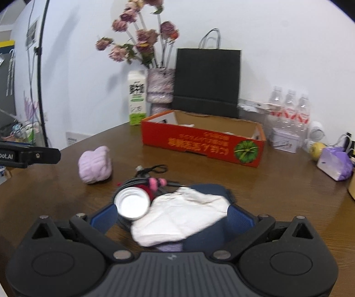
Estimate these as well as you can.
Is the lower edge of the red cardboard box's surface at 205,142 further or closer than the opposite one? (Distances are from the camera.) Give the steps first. Normal (right, down, forward): [-0.37, 0.36, -0.85]
Result: Further
